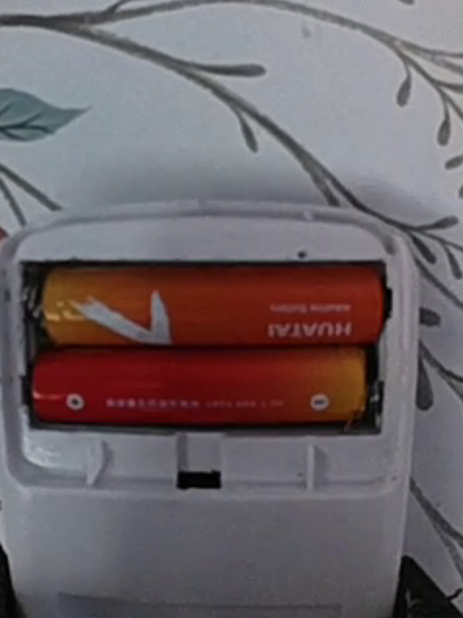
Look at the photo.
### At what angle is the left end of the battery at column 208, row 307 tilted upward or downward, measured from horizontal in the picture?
0 degrees.

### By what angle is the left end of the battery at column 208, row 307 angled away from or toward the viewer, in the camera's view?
5 degrees away from the viewer.

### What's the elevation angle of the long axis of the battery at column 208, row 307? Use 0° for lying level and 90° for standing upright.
6 degrees.

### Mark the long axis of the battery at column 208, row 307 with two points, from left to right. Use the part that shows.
column 30, row 305 and column 385, row 306

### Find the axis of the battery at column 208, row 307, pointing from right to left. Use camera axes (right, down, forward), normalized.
x=-1.00, y=0.00, z=0.04

